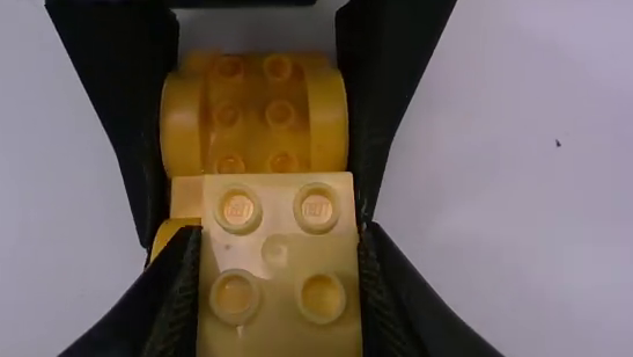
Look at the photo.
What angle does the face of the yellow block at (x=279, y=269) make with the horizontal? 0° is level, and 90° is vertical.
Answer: 2°.
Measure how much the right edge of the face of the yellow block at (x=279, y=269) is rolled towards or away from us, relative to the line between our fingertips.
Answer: 3° away from us.
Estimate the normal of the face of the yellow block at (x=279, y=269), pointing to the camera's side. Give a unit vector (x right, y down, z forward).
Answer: x=0.11, y=-0.21, z=-0.97
